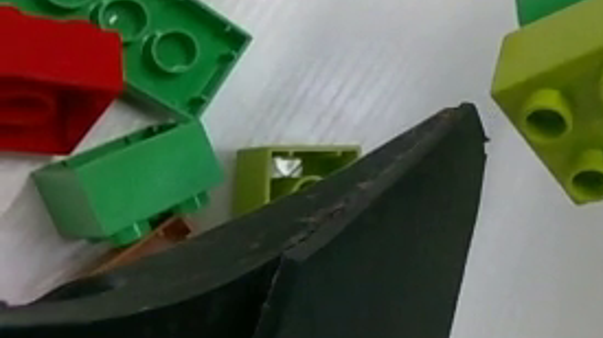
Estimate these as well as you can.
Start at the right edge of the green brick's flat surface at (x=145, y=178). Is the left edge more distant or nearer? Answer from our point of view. nearer
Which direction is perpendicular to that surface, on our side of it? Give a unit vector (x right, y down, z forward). [0.47, -0.03, -0.88]
